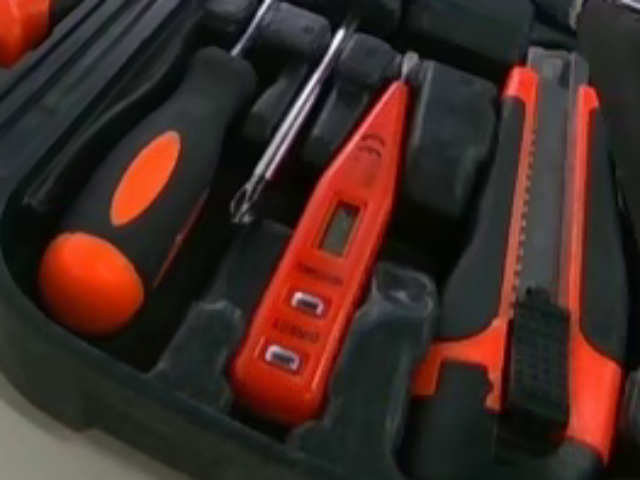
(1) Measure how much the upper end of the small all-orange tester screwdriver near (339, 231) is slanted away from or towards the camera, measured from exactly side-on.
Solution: 47° away.
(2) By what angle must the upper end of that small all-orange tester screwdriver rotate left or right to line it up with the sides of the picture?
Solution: Turn it 23° left.
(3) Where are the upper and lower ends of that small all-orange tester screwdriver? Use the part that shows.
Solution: (412, 56) and (261, 416)
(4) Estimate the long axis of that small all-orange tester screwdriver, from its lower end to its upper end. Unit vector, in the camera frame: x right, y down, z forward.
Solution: x=0.30, y=-0.65, z=0.69
